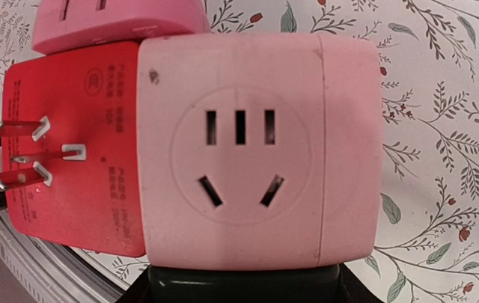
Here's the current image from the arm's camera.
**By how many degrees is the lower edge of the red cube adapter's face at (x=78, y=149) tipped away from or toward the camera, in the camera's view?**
4° away

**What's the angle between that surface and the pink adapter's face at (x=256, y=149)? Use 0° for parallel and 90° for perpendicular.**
1°

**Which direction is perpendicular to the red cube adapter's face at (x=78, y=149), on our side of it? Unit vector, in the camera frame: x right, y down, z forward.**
(-0.02, 0.06, -1.00)

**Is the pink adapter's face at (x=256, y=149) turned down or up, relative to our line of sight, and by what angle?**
4° down

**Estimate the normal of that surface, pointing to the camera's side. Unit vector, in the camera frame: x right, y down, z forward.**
(-0.01, 0.09, -1.00)

